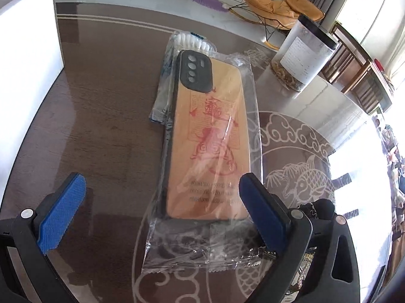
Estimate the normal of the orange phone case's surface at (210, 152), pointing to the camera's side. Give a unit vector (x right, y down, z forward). (0.38, -0.27, -0.88)
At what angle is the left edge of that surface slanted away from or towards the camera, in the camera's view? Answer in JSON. {"direction": "towards", "degrees": 26}
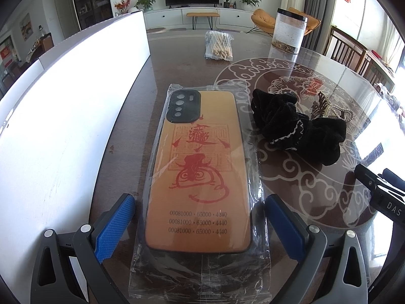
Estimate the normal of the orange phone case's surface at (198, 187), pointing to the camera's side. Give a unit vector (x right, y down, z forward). (0.00, -0.54, -0.84)
